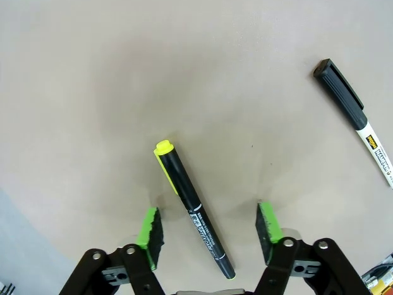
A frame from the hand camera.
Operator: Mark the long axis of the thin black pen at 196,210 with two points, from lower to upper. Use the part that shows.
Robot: 232,278 and 162,141
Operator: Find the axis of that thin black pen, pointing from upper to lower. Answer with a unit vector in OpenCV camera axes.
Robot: (0.37, 0.87, 0.33)
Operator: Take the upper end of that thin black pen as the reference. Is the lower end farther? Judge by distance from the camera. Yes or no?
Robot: Yes
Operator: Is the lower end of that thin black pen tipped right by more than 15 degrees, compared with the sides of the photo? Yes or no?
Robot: Yes
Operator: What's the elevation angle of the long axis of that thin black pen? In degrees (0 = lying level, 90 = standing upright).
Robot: 0 degrees
